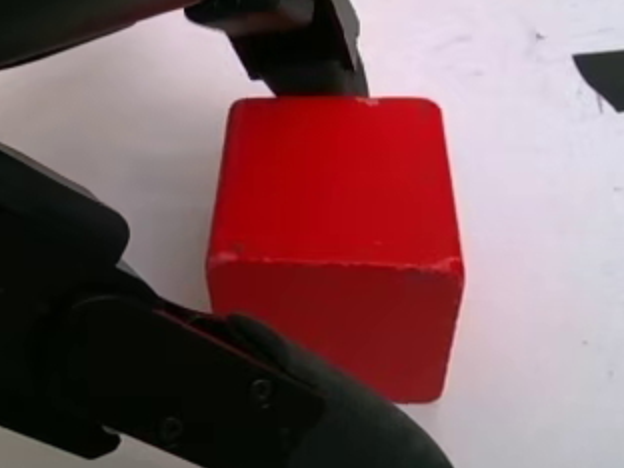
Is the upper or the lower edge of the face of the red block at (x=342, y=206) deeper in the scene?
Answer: Upper.
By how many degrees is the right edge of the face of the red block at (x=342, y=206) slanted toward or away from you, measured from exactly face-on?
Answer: Away by 5 deg.
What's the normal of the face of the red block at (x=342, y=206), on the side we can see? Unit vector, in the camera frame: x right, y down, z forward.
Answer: [0.04, -0.60, -0.80]
